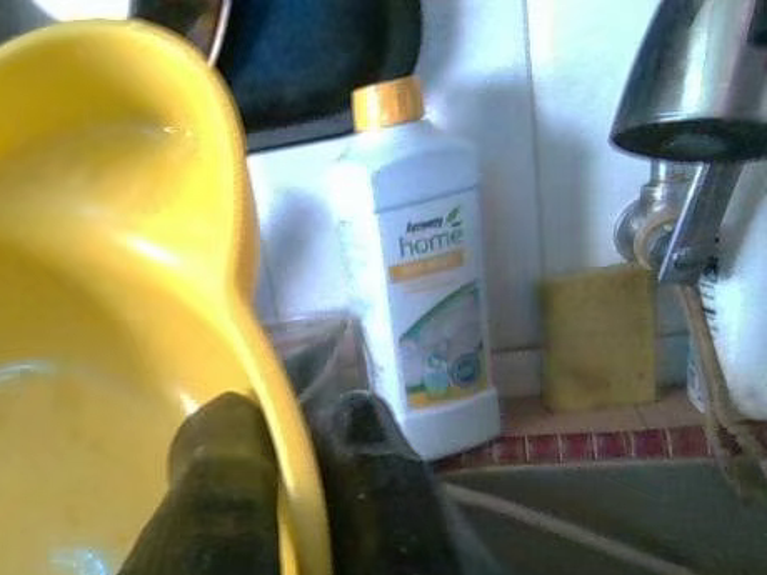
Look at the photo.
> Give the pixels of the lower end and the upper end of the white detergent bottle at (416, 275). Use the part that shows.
(438, 458) and (392, 80)
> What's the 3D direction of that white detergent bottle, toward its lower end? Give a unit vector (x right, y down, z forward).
x=0.15, y=0.98, z=0.17
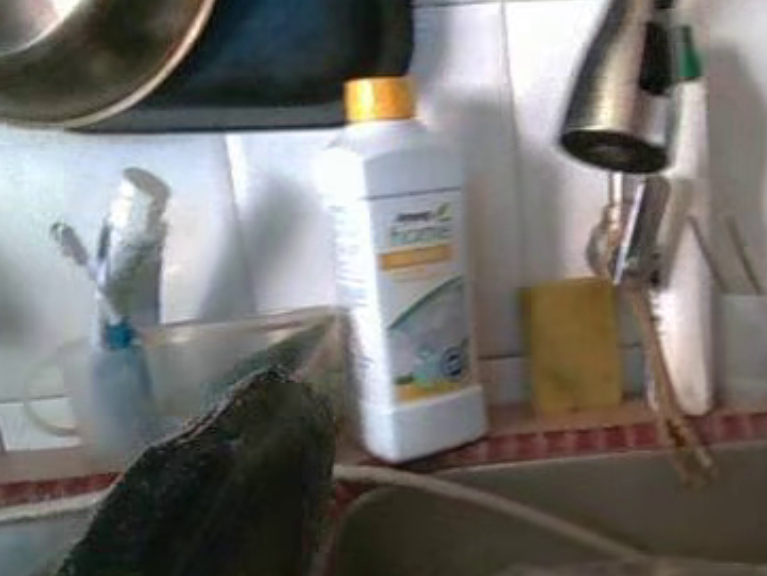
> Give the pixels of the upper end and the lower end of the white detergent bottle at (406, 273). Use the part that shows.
(380, 78) and (430, 458)
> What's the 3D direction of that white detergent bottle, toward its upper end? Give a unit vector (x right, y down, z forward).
x=-0.13, y=-0.98, z=-0.13
